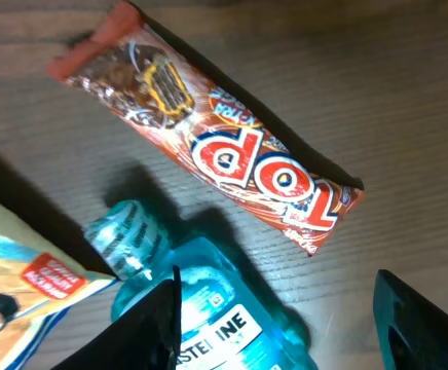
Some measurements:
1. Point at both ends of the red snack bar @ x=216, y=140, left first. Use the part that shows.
x=80, y=26 and x=330, y=236
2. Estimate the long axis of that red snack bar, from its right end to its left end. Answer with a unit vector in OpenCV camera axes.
(-0.77, -0.63, -0.11)
